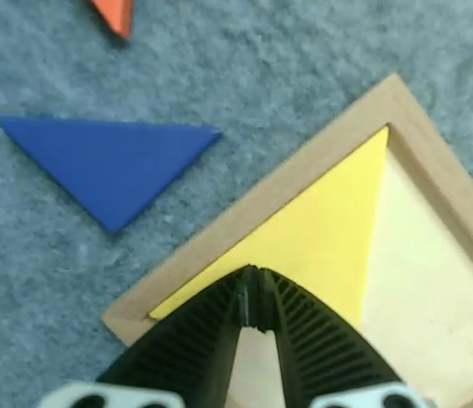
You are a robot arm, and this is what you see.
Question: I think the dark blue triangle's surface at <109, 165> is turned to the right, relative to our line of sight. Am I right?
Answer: no

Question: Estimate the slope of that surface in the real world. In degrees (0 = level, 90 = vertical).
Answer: 1°

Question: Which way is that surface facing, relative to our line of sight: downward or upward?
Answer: down

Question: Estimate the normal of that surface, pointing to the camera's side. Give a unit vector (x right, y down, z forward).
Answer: x=-0.10, y=0.22, z=-0.97

